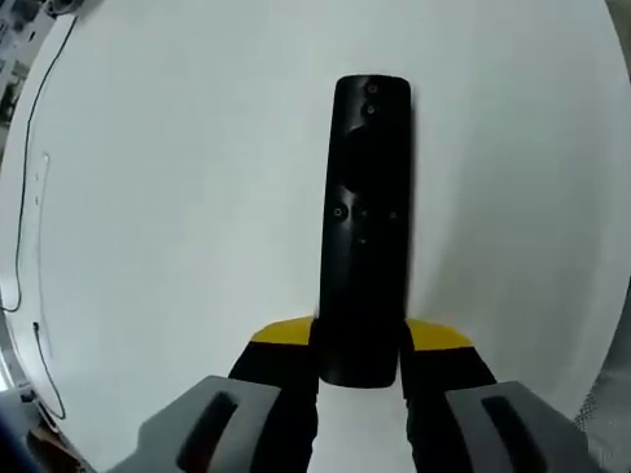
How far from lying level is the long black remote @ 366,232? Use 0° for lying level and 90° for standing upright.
0°.
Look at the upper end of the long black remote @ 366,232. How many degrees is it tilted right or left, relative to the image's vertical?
4° right.
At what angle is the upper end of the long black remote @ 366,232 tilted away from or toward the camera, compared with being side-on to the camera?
2° toward.
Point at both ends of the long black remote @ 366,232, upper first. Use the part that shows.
375,75 and 355,387
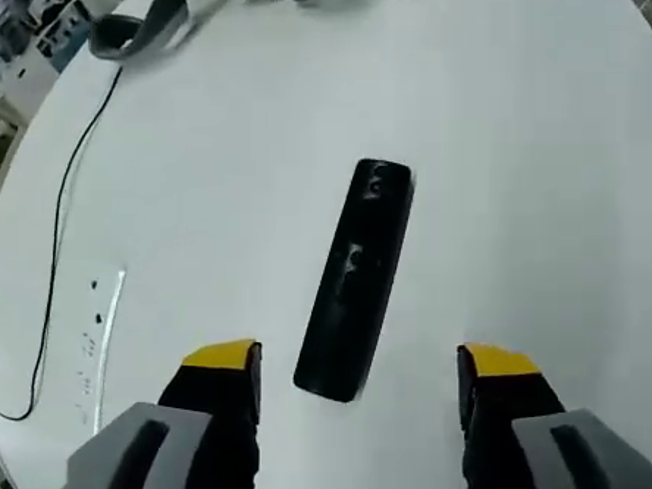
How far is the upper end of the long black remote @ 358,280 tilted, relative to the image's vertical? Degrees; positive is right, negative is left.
15
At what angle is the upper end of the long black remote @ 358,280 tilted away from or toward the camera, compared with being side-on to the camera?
7° away.
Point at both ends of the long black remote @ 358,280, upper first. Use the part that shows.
390,161 and 326,398
